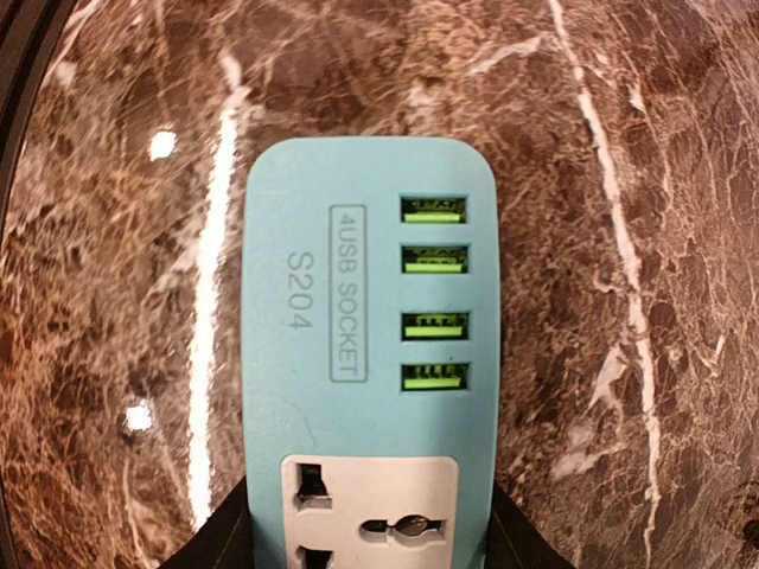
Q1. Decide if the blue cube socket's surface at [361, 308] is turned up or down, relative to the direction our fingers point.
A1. up

